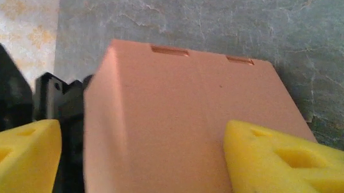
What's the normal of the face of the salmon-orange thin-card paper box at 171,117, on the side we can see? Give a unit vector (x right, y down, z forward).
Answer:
x=0.44, y=-0.50, z=-0.75
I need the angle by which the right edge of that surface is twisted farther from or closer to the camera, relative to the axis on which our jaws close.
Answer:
21 degrees farther
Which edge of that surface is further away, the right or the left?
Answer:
right
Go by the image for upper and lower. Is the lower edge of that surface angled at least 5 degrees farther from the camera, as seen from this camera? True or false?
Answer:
false
